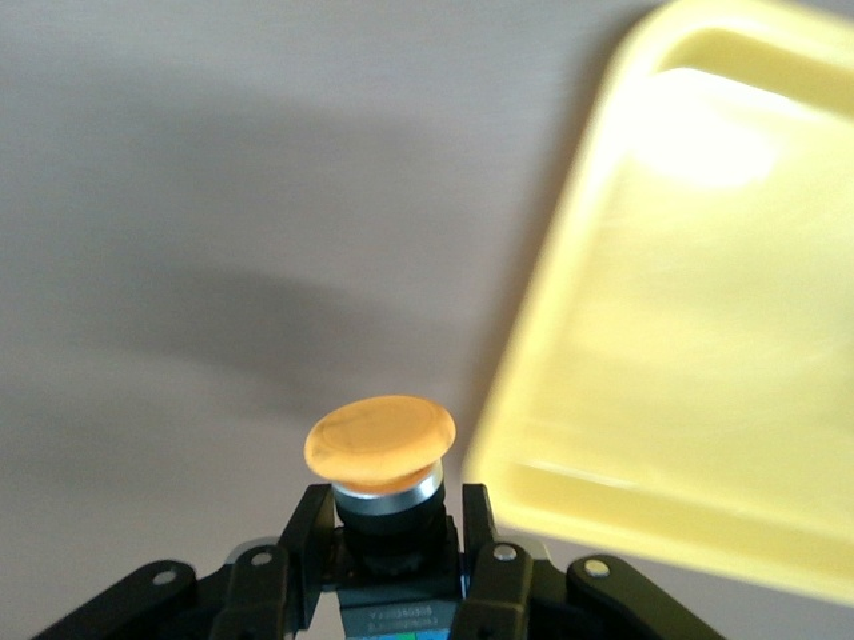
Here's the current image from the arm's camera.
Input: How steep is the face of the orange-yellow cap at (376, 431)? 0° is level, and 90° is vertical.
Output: 89°
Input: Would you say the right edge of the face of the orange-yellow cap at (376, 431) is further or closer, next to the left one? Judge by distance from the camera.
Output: closer
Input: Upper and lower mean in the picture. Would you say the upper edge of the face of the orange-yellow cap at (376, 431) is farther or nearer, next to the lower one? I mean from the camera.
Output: farther
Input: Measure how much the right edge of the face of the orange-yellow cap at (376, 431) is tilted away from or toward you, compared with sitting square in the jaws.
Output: toward by 4°
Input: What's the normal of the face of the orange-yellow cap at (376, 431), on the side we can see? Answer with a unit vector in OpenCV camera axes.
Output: [-0.08, -0.94, -0.34]
